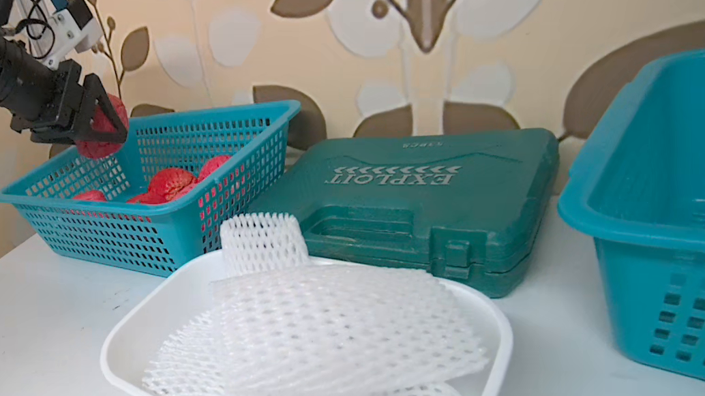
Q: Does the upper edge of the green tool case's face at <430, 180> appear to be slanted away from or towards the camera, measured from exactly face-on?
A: away
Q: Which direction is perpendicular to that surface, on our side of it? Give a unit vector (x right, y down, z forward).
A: (-0.13, -0.88, -0.45)
